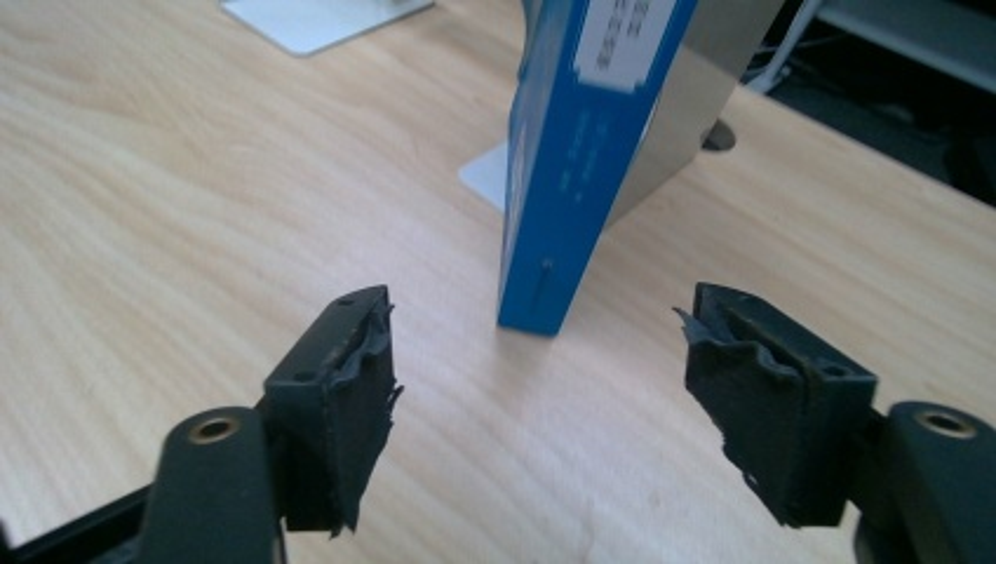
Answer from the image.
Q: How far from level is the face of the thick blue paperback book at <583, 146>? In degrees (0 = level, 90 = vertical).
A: 87°
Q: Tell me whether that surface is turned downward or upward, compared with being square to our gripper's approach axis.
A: down
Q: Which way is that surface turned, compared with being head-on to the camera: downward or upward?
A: down
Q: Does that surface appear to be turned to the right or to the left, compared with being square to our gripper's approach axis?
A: left
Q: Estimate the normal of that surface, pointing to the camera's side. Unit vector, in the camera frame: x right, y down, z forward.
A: [-0.15, 0.74, -0.66]
